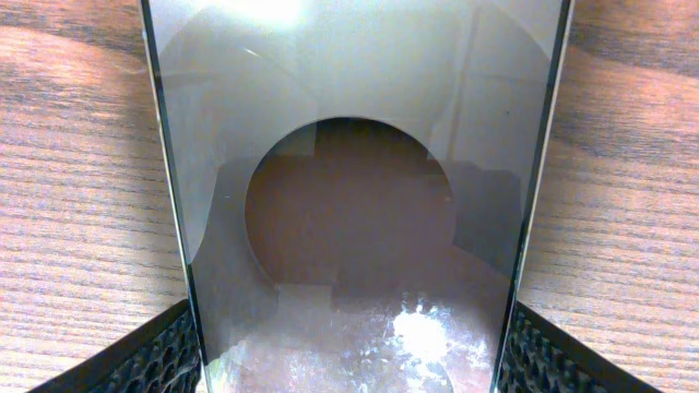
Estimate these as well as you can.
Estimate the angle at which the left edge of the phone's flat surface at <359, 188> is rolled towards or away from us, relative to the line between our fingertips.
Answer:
Towards us by 1°.
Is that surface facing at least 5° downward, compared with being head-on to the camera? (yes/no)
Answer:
Yes.
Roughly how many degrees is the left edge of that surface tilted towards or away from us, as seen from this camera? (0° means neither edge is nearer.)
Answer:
Towards us by 2°.
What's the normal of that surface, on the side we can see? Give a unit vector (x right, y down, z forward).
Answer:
x=0.00, y=0.31, z=-0.95
